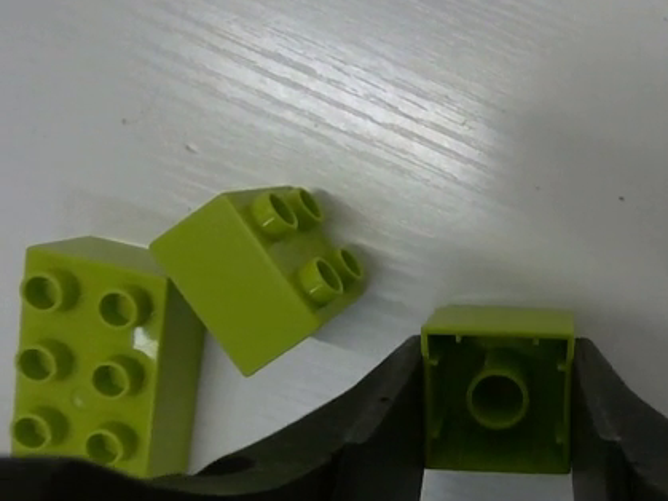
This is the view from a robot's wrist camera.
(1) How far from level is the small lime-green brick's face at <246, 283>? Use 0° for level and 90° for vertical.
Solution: 2 degrees
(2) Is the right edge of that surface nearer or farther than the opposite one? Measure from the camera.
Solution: nearer
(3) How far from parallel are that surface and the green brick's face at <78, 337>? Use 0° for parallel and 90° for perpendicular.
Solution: 1 degree
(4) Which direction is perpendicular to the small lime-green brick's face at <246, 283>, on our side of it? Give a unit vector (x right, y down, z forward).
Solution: (-0.30, 0.17, -0.94)
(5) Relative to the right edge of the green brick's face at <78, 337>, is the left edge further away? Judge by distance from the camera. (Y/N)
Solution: Y
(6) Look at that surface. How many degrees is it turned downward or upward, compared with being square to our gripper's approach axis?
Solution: up by 38 degrees
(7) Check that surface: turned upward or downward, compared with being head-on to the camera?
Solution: down
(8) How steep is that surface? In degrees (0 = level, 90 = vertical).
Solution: 2 degrees
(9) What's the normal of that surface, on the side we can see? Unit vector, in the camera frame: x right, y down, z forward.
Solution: (-0.29, 0.17, -0.94)
